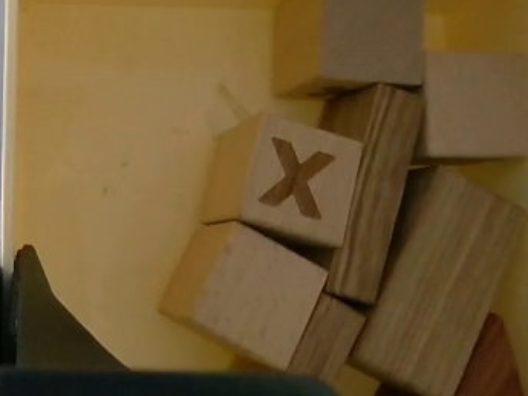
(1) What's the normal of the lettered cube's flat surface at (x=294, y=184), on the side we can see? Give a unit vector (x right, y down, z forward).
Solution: [0.31, -0.12, -0.94]
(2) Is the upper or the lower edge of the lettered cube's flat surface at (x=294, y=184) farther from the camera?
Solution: Upper
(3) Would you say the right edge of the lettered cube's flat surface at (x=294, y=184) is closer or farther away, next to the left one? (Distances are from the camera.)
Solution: Farther away
